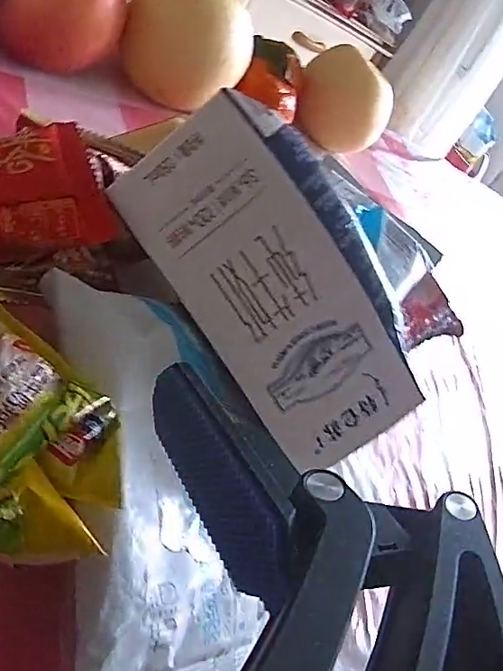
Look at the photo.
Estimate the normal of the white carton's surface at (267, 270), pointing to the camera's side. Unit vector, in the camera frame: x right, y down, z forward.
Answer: [0.00, 0.29, -0.96]
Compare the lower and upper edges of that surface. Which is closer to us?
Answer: the upper edge
